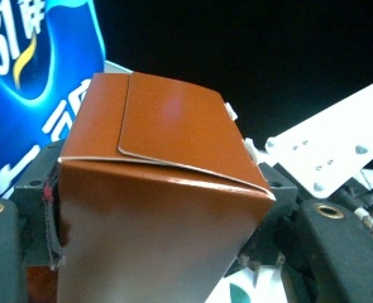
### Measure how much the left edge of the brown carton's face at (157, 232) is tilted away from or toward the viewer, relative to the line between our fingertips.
away from the viewer by 3 degrees

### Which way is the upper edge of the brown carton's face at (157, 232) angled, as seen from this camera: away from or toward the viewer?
toward the viewer

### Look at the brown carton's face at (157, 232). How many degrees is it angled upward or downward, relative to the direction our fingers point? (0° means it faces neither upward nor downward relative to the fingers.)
downward by 16 degrees

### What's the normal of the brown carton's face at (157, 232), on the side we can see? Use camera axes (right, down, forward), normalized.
x=0.15, y=0.56, z=-0.81

